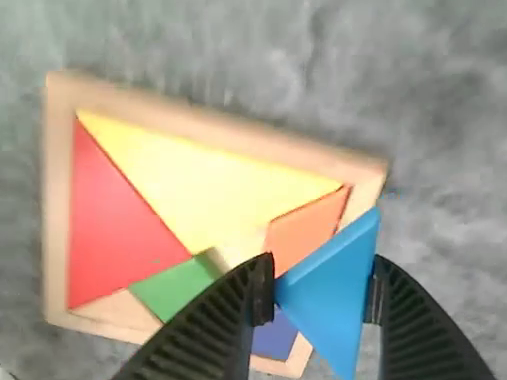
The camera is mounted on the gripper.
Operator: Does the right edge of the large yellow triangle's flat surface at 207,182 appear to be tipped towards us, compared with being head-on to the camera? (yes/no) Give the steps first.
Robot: Normal (right, down, forward): (-0.19, 0.46, -0.86)
Result: Yes
